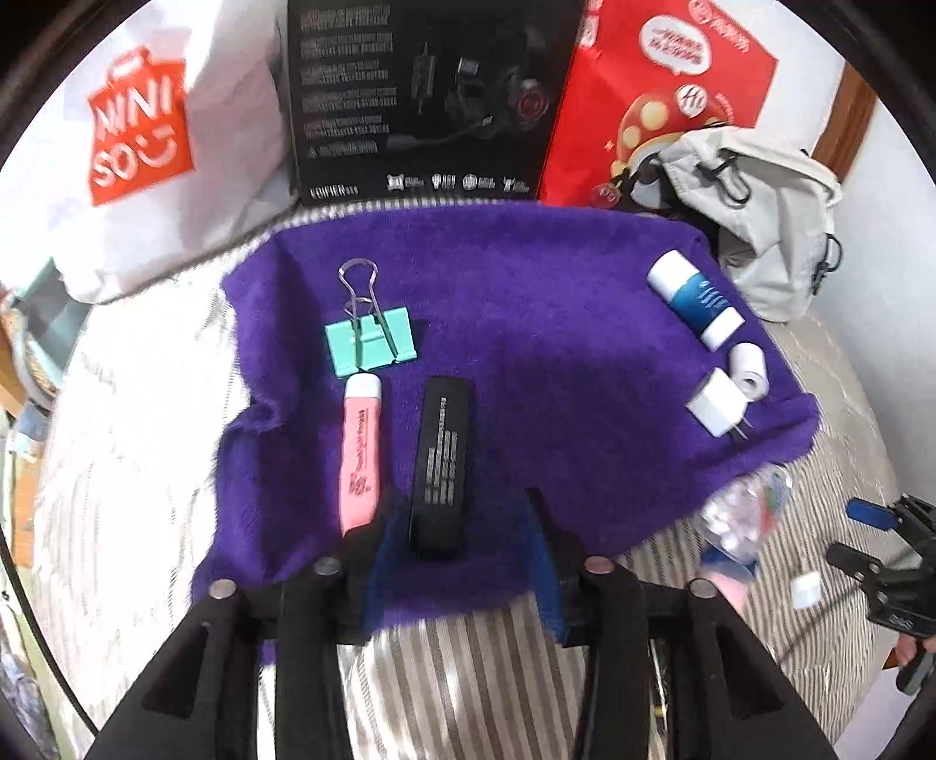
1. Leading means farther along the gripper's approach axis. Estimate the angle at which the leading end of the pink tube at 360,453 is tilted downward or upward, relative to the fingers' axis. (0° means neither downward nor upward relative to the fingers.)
45 degrees up
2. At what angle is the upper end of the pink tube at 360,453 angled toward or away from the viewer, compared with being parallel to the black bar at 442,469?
2 degrees away
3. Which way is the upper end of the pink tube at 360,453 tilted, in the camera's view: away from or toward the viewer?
Away
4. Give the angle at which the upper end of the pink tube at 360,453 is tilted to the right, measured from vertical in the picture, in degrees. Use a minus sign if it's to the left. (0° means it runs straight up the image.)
0
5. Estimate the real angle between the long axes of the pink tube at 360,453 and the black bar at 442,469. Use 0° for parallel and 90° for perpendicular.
10 degrees
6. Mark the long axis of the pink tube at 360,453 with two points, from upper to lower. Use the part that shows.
362,373 and 361,534
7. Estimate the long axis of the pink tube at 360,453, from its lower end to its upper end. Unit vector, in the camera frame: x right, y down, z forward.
x=-0.12, y=-0.83, z=0.55
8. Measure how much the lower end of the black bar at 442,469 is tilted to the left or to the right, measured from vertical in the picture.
5 degrees left
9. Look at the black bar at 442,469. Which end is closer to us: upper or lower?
Lower
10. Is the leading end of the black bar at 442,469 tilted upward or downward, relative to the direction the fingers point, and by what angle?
45 degrees up
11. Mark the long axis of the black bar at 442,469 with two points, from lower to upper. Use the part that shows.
434,561 and 451,376
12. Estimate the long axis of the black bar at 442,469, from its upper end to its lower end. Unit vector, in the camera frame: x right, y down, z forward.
x=-0.06, y=0.83, z=-0.56
